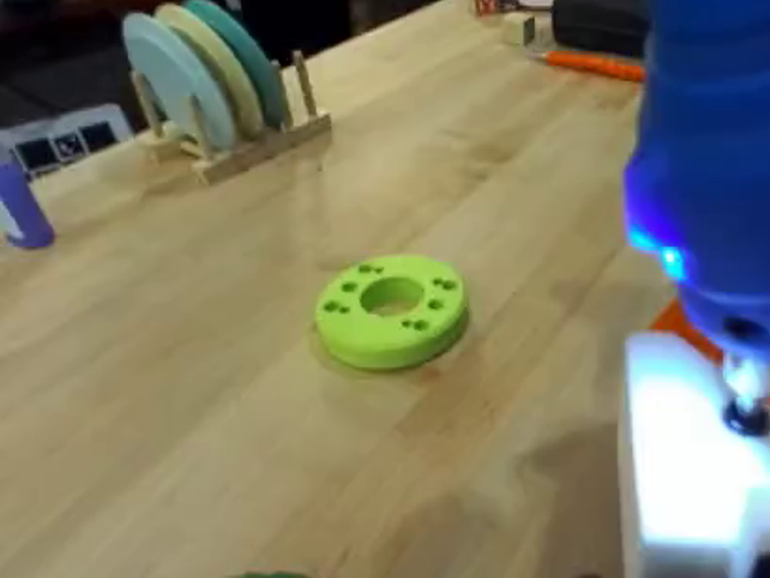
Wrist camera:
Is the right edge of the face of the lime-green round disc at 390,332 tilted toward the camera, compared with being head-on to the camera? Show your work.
Normal (right, down, forward): (-0.15, -0.77, -0.61)
Result: yes
